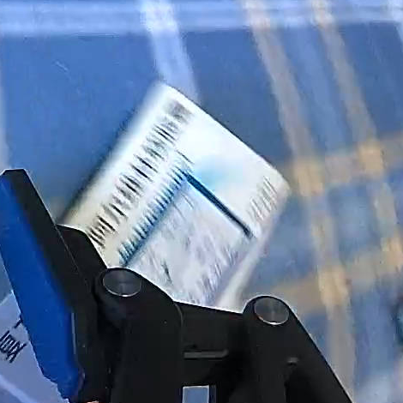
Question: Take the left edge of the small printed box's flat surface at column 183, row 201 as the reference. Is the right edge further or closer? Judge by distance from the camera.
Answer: further

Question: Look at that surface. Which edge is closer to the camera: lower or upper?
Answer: the lower edge

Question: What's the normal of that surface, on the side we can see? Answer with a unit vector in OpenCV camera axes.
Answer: x=0.50, y=-0.24, z=-0.83

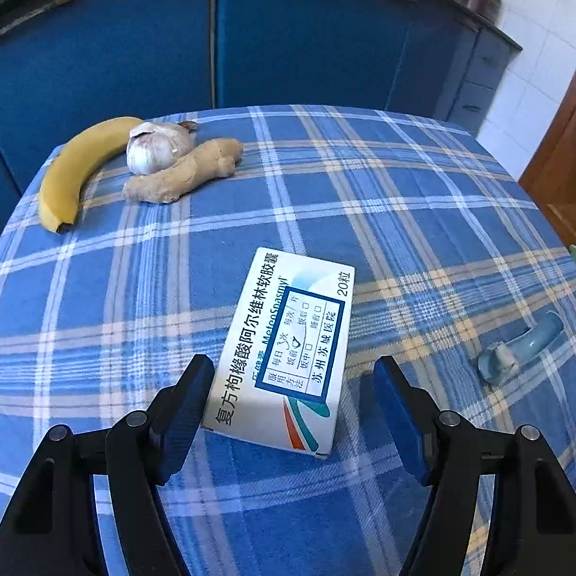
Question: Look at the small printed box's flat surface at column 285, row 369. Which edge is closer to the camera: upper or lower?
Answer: the lower edge

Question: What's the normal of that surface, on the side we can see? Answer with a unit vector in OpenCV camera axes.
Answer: x=0.07, y=-0.47, z=-0.88

